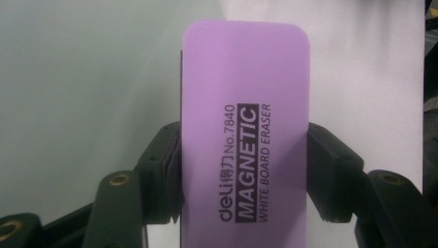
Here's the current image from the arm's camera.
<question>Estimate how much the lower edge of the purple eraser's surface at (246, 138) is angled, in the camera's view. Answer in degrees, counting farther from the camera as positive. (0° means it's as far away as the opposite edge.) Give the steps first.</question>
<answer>Normal (right, down, forward): [0.08, 0.01, -1.00]
Result: 4</answer>
